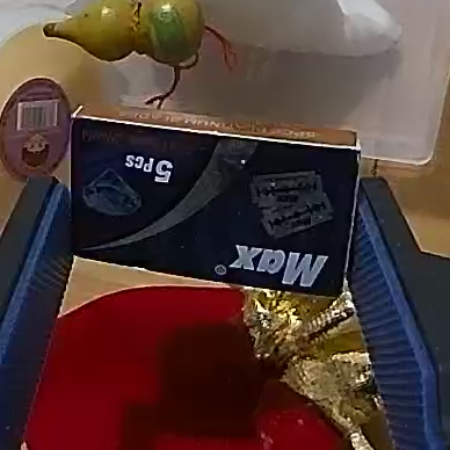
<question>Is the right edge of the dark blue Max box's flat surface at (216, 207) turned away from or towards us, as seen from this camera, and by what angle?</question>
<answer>9° towards.</answer>
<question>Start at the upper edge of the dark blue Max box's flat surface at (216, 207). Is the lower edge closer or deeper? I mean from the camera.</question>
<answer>Deeper.</answer>
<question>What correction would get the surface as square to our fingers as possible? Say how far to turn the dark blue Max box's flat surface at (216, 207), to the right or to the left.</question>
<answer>Turn it 10° right.</answer>
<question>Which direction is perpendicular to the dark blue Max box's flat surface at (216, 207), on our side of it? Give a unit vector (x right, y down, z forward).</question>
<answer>(-0.14, 0.31, -0.94)</answer>
